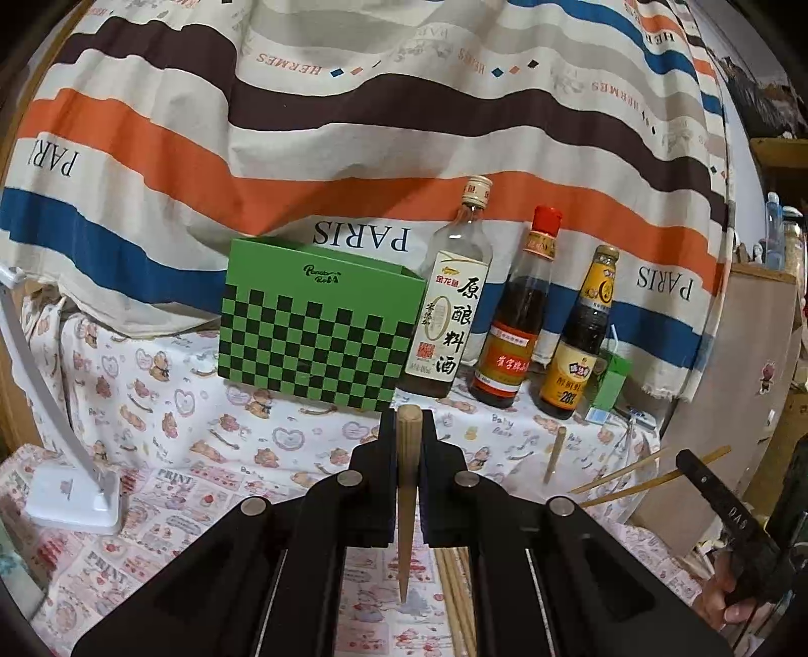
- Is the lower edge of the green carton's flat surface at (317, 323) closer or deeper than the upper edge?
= Deeper
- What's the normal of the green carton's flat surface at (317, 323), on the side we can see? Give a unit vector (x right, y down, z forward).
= (0.14, 0.29, -0.95)
